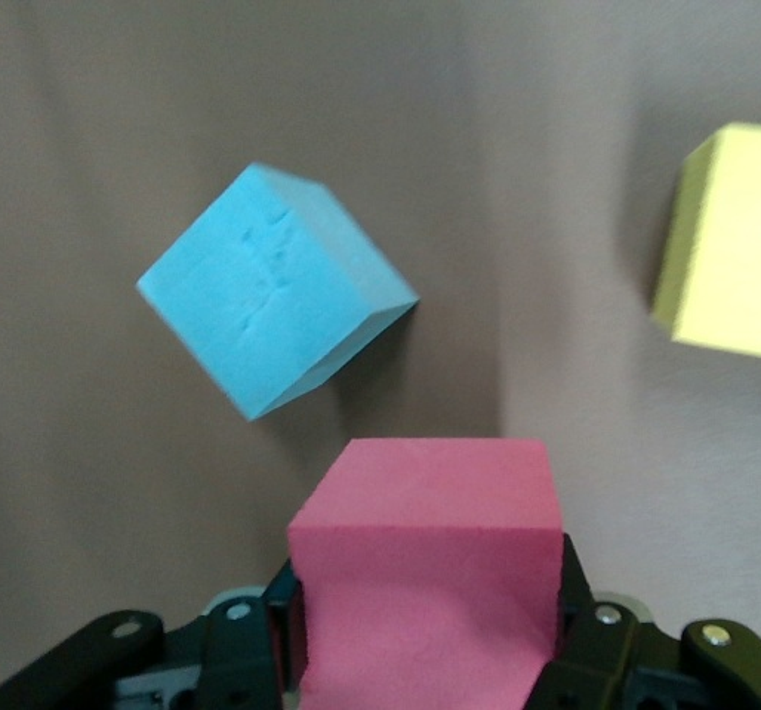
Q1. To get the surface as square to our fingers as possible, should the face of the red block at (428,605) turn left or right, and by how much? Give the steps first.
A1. Normal (right, down, forward): [-0.19, 0.15, -0.97]
Fingers: [0.16, -0.08, 0.98]
Result: turn it right by 2 degrees

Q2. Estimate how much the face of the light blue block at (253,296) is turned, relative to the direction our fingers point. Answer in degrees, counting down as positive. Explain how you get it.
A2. Normal (right, down, forward): [-0.33, 0.14, -0.93]
Fingers: [0.16, -0.08, 0.98]
Result: 4

